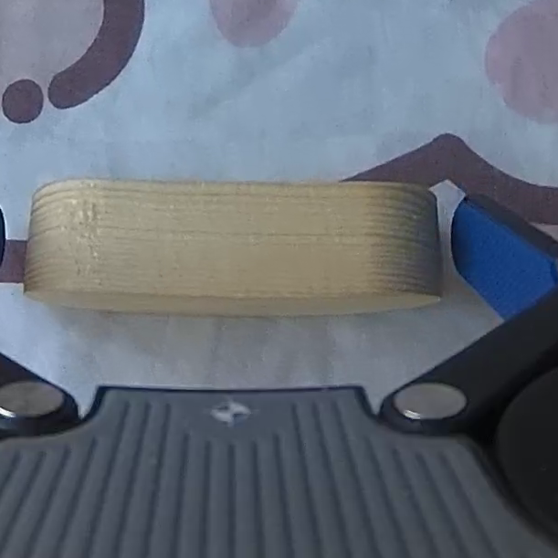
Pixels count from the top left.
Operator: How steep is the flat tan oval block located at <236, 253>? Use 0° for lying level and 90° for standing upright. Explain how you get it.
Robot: Ends: right <447, 250>; left <25, 242>
Axis, left to right (right, down, forward): [1.00, 0.01, 0.04]
Up: [0.09, -0.11, -0.99]
Result: 3 degrees
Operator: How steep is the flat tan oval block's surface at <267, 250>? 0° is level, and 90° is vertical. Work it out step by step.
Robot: Normal (right, down, forward): [0.05, -0.07, -1.00]
Up: [0.09, -0.11, -0.99]
Result: 3 degrees
